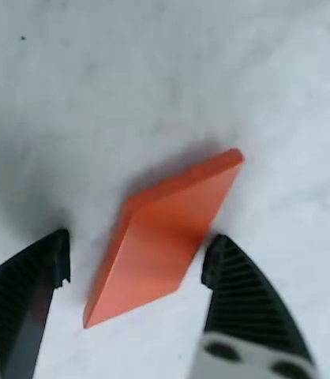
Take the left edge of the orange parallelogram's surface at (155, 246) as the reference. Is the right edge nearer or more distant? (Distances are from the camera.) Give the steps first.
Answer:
Normal (right, down, forward): [0.31, 0.50, -0.81]
Result: More distant
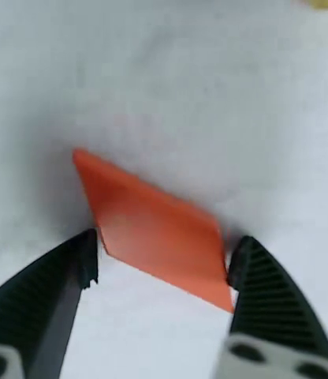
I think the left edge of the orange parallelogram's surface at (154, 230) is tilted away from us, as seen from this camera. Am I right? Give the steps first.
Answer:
Normal (right, down, forward): [0.15, 0.47, -0.87]
Result: No
